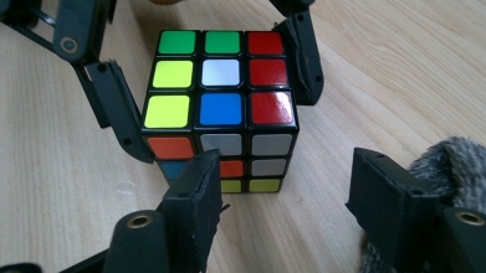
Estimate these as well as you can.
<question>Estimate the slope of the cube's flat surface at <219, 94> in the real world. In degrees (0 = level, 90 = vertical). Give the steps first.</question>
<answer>Normal (right, down, forward): x=-0.01, y=-0.53, z=-0.85
Up: x=0.00, y=-0.55, z=-0.84
Result: 1 deg.</answer>
